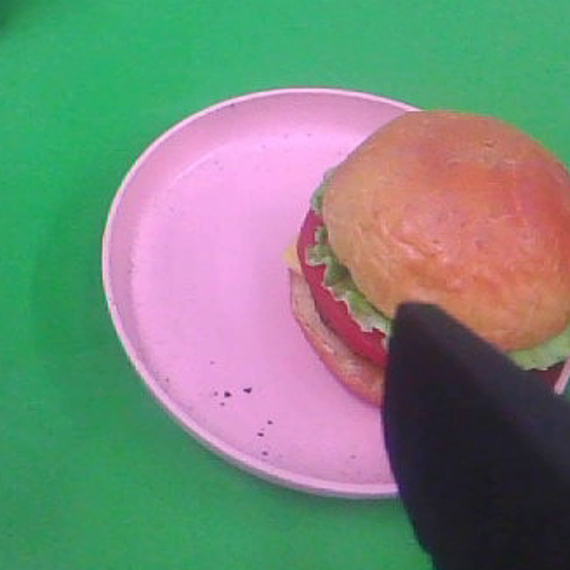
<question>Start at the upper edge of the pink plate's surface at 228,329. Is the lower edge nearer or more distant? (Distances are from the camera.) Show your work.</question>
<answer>Normal (right, down, forward): (0.09, -0.53, -0.84)
Result: Nearer</answer>
